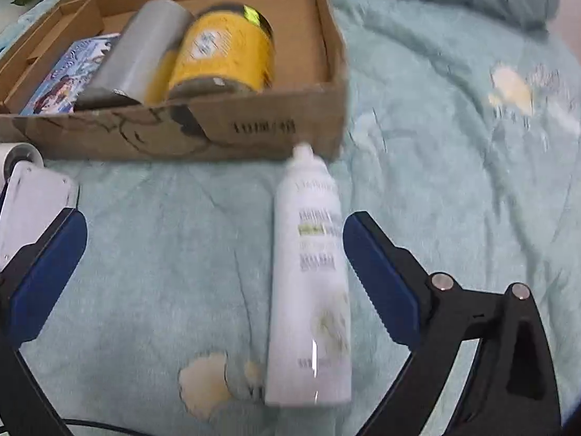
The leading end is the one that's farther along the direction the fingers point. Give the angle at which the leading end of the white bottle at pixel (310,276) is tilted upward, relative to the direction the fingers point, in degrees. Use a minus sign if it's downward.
28
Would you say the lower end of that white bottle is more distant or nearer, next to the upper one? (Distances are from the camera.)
nearer
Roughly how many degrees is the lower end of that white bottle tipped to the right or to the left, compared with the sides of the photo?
0 deg
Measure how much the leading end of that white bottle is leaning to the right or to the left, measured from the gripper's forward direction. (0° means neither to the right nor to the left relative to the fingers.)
right by 9 deg
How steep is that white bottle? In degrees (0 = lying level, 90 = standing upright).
2 deg
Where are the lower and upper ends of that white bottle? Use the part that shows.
(304,406) and (305,143)
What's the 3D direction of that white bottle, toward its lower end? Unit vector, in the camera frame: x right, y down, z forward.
x=0.01, y=0.87, z=-0.50
